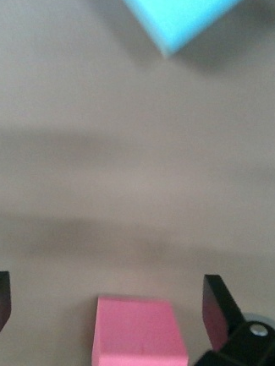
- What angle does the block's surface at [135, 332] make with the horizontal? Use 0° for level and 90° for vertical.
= 87°
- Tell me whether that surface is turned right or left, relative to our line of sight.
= right
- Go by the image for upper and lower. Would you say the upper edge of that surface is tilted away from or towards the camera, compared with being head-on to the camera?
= away from the camera
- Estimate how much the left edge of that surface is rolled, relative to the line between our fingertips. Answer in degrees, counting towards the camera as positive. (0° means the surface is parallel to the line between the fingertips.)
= 8
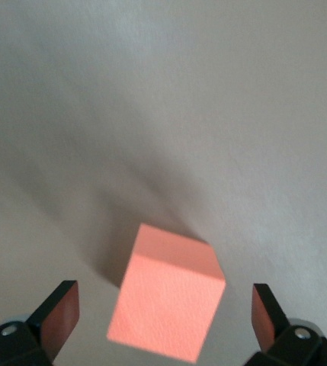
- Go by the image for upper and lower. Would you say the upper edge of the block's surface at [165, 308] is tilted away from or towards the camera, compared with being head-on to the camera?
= towards the camera
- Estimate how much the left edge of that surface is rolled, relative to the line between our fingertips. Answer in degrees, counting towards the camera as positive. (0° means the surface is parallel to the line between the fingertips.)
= 3
